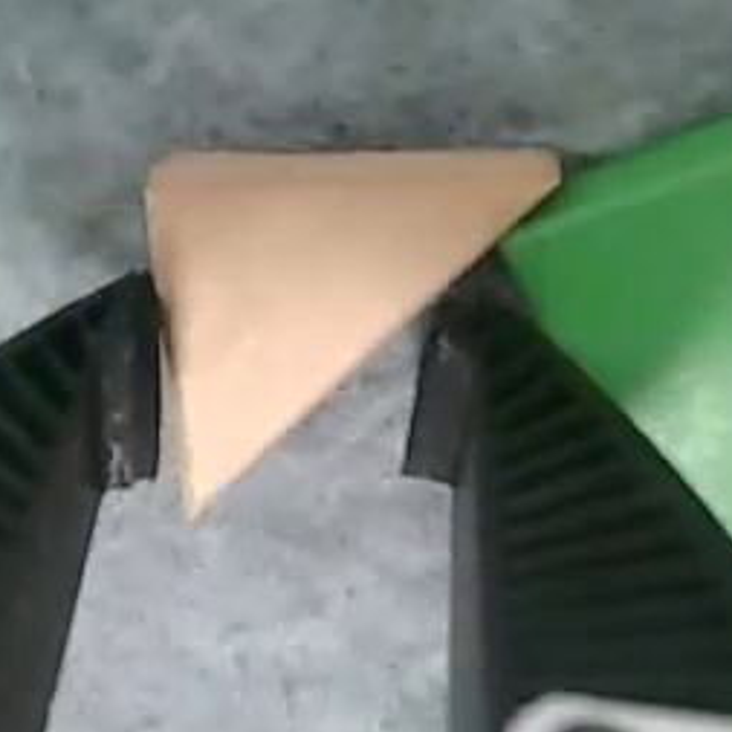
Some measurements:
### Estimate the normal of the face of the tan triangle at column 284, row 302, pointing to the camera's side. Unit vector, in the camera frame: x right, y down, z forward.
(-0.05, 0.42, -0.91)

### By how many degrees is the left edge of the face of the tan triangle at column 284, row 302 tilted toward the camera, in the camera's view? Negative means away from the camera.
-7

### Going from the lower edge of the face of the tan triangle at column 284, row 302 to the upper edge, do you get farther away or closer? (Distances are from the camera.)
closer

